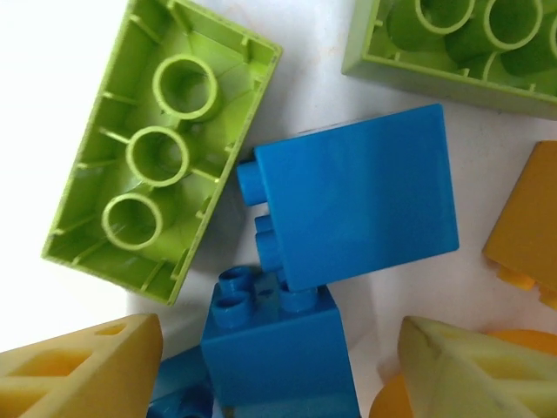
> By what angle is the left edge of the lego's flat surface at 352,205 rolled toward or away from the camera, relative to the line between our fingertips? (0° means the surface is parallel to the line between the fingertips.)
4° toward the camera
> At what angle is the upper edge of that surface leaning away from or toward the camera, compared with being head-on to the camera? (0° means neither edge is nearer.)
10° toward the camera
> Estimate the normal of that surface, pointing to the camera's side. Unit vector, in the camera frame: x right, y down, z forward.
(0.06, 0.18, -0.98)
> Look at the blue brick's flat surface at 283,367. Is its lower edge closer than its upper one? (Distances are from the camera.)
No
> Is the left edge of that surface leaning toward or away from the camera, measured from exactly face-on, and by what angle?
5° toward the camera
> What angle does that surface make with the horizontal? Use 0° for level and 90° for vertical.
2°
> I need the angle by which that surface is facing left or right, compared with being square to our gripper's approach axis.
4° right
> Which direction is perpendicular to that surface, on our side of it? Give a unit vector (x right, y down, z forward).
(0.06, 0.17, -0.98)
